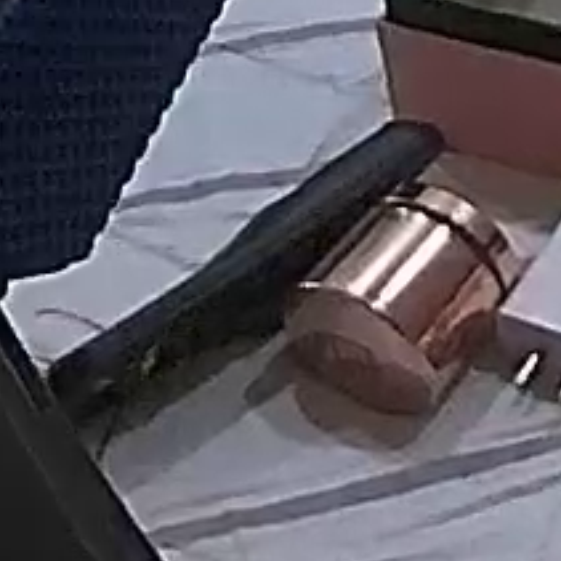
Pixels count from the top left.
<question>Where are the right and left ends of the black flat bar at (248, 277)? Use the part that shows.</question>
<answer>(429, 125) and (66, 420)</answer>
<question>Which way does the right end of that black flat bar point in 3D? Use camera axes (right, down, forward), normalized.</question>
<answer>(0.72, -0.65, 0.26)</answer>
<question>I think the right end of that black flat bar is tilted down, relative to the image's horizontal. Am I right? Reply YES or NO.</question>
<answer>NO</answer>
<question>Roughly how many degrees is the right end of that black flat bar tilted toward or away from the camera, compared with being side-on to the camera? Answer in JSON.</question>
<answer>{"direction": "away", "degrees": 15}</answer>
